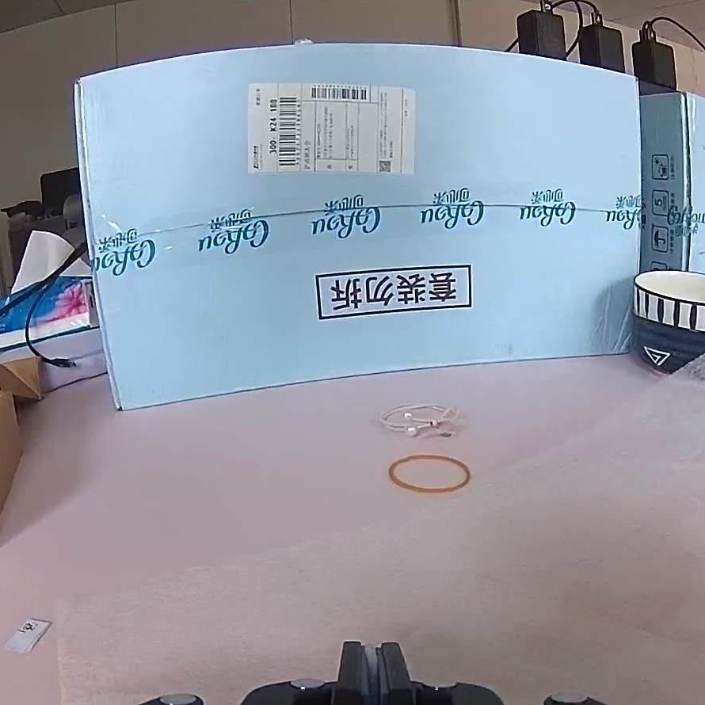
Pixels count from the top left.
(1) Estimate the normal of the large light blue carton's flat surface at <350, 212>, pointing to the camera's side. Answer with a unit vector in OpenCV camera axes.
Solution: x=0.20, y=0.23, z=-0.95
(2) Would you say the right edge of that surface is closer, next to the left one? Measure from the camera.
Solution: No
